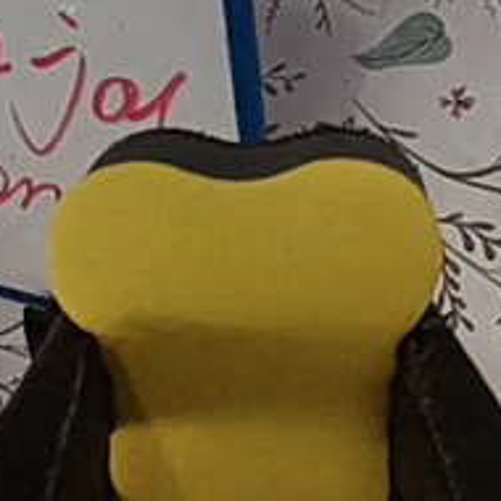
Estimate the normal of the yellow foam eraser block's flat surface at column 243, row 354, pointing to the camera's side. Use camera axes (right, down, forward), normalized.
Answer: x=-0.02, y=0.45, z=-0.89
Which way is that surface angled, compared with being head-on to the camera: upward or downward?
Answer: downward
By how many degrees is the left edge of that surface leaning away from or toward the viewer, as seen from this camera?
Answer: 2 deg away from the viewer
